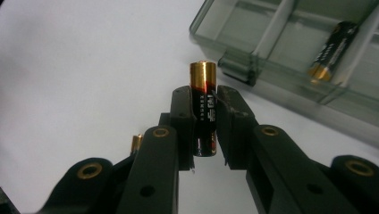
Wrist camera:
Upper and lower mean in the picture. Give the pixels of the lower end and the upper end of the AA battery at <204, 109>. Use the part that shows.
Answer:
<205, 156> and <202, 61>
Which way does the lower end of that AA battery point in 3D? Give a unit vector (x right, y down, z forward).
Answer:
[0.04, 1.00, 0.02]
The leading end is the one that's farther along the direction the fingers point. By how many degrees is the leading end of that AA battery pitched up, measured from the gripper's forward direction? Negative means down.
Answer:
73
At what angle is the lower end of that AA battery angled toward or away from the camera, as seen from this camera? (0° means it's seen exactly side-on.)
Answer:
2 degrees away
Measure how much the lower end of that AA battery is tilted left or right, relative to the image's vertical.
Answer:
2 degrees right
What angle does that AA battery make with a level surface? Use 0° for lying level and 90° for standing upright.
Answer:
13 degrees
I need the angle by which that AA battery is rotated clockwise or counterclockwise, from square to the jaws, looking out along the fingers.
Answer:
3 degrees counterclockwise
